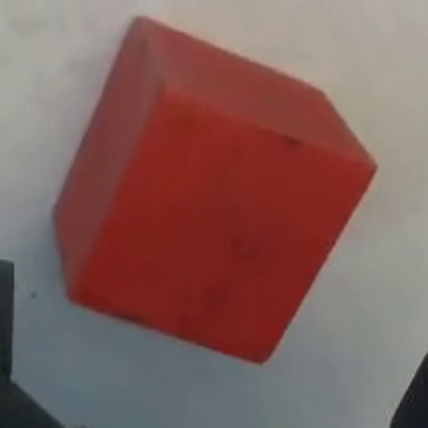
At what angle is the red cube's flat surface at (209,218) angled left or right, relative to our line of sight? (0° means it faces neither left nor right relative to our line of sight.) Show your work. Normal (right, down, forward): [0.17, 0.40, -0.90]
Result: 10 deg right
